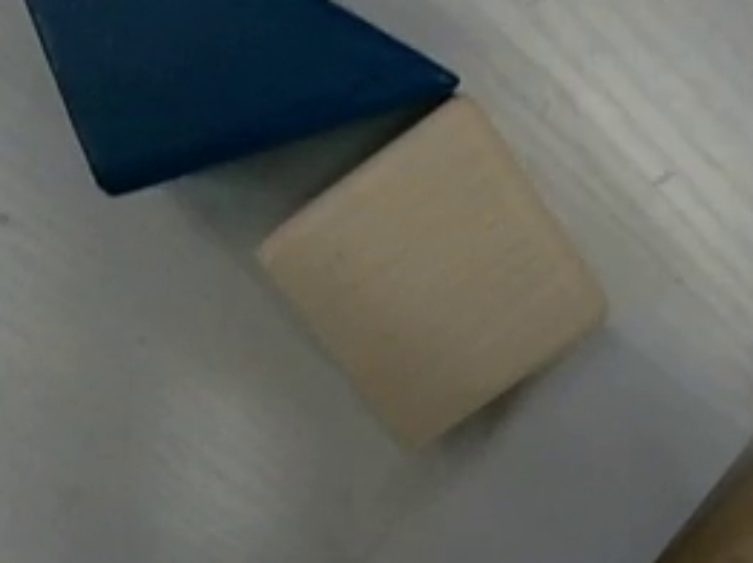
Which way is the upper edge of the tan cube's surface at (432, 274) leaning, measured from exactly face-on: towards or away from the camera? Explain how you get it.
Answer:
Normal (right, down, forward): (0.02, 0.20, -0.98)
Result: towards
